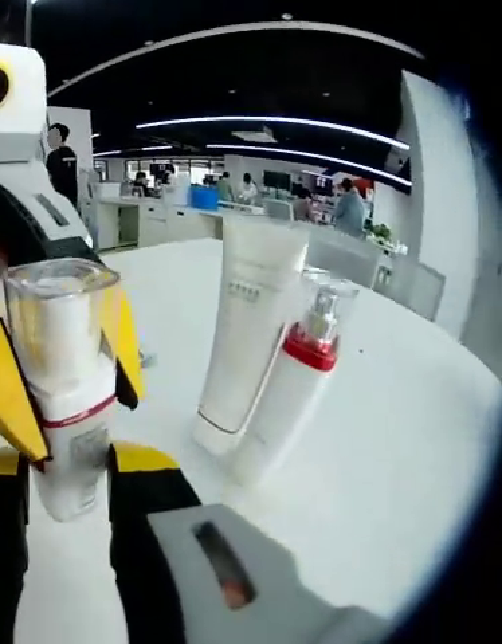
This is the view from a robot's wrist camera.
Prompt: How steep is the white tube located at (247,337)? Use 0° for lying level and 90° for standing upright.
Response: 86°

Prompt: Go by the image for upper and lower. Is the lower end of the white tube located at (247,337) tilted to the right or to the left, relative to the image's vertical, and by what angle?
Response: Left by 15°

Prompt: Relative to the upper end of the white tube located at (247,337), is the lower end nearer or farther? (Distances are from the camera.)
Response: Farther

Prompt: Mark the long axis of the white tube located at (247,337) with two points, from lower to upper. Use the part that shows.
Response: (206,450) and (268,220)

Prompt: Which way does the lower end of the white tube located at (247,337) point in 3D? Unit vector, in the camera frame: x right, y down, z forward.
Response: [-0.24, 0.91, 0.34]

